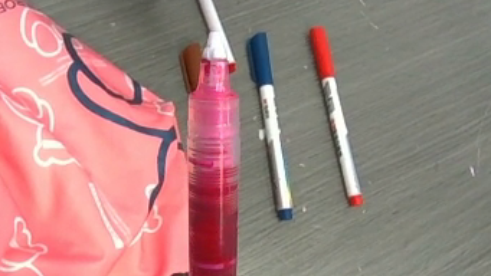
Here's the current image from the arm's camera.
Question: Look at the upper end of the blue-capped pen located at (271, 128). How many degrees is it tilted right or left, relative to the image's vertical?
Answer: 9 degrees left.

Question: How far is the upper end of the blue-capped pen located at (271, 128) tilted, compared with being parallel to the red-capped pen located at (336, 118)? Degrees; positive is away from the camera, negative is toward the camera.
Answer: 2

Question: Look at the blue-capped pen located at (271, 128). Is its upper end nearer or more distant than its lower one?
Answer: More distant.

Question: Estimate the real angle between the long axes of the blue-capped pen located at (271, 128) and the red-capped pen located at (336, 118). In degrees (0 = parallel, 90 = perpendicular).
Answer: 3 degrees.

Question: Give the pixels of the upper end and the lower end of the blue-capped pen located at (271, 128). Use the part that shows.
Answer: (256, 33) and (286, 220)

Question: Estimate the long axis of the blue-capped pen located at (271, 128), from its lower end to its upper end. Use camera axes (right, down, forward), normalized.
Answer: [-0.15, -0.95, 0.27]

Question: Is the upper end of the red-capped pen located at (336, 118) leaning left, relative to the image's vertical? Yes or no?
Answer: Yes.

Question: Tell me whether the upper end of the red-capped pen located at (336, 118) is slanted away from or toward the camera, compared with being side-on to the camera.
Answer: Away from the camera.

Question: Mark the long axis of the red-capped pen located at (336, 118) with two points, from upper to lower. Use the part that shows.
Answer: (316, 27) and (355, 205)

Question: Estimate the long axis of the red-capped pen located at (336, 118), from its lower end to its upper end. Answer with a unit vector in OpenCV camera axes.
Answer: [-0.19, -0.95, 0.24]

